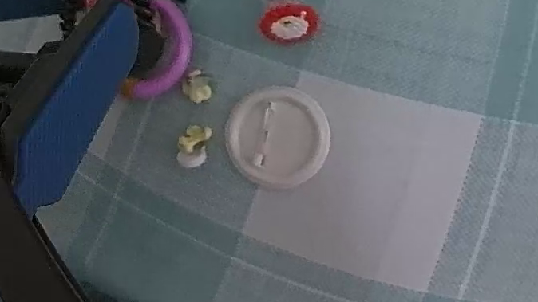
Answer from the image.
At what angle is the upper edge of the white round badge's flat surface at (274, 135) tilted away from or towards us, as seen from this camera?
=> 3° away from us
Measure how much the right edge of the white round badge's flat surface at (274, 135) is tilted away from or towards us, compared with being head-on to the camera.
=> 15° towards us
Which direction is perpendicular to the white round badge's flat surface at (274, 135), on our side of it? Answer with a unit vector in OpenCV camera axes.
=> (-0.27, -0.01, -0.96)
